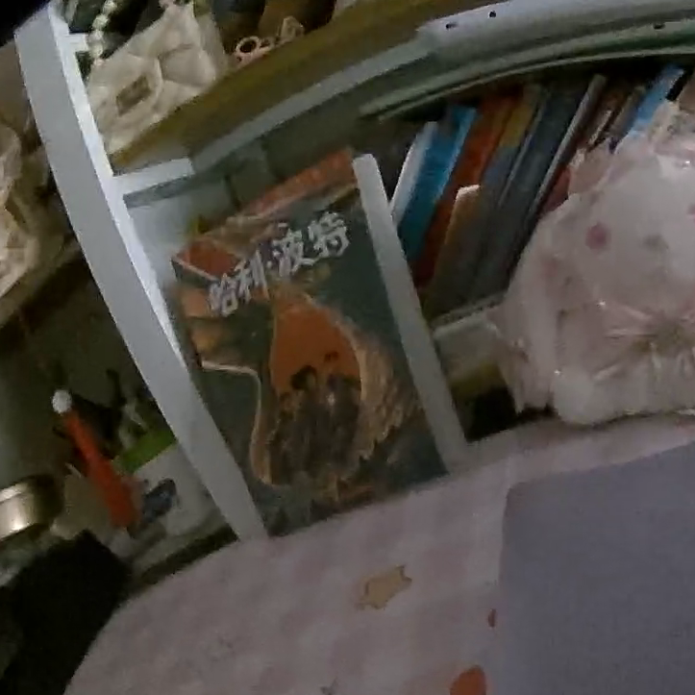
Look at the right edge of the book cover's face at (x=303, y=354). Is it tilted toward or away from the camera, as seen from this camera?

toward

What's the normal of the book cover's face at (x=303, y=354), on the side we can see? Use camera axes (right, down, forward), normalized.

(-0.50, 0.16, -0.85)

